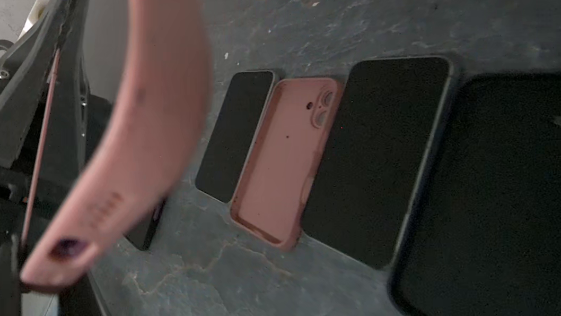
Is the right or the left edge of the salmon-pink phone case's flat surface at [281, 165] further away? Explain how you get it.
Normal (right, down, forward): (-0.67, -0.36, -0.65)
Result: Left.

